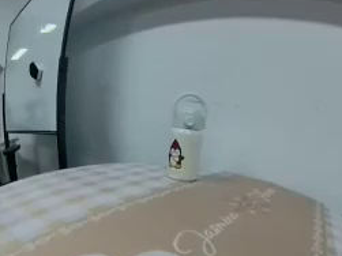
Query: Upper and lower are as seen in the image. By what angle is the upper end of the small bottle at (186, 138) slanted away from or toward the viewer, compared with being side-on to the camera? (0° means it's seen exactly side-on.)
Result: 4 degrees away
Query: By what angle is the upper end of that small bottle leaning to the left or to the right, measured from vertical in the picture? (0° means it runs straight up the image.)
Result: 6 degrees right
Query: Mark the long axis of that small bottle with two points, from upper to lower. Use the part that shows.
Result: (192, 94) and (182, 179)
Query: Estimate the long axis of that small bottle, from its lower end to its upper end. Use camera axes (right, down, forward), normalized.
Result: x=0.10, y=-0.99, z=0.10
